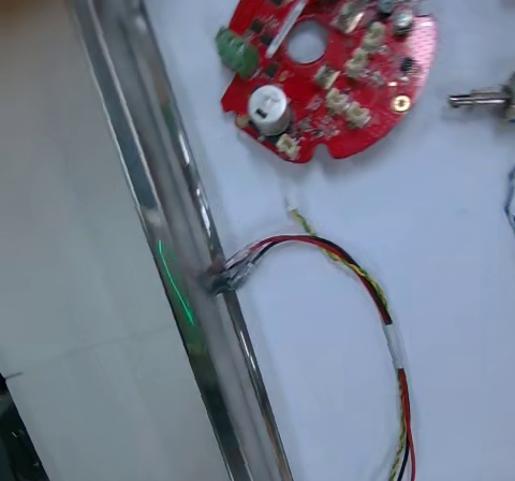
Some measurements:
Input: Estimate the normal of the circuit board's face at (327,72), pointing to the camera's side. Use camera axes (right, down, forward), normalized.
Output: [-0.22, -0.12, -0.97]
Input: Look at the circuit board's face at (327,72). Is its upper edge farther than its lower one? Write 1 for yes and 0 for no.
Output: 1
